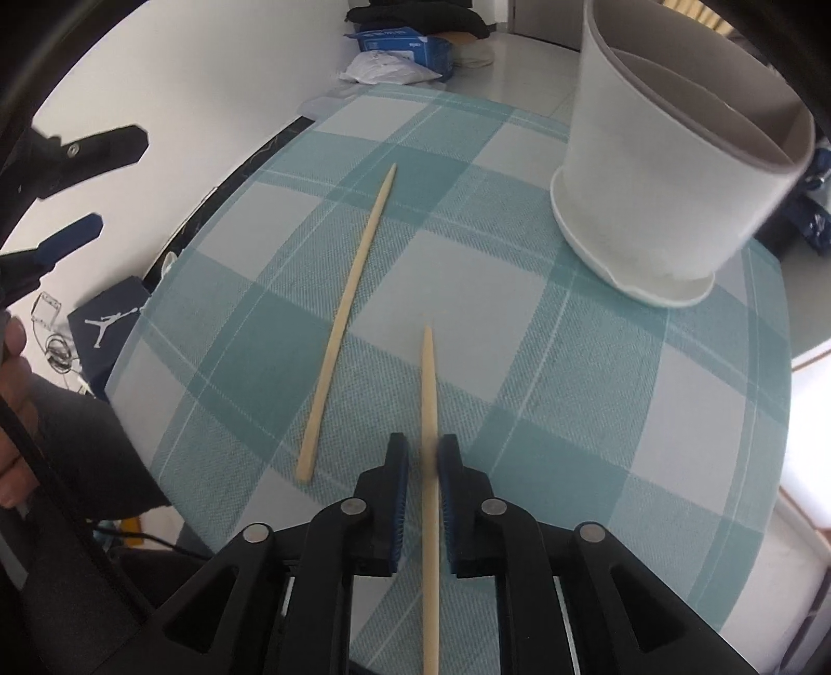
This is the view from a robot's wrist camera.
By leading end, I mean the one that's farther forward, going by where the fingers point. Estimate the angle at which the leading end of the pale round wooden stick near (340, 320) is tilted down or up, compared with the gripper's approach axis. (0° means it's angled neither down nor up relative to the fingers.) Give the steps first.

Ends: upper (395, 164); lower (302, 482)
Axis, lower to upper (right, down, forward): [0.17, -0.91, 0.39]
Fingers: [0.03, -0.19, 0.98]
Result: 56 deg up

